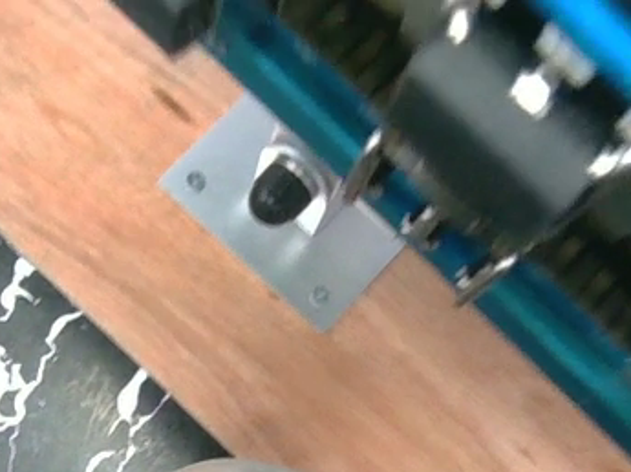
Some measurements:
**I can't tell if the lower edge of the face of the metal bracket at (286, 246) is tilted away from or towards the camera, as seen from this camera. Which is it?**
Towards

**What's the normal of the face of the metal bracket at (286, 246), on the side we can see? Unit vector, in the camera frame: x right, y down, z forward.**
x=0.12, y=-0.33, z=-0.94

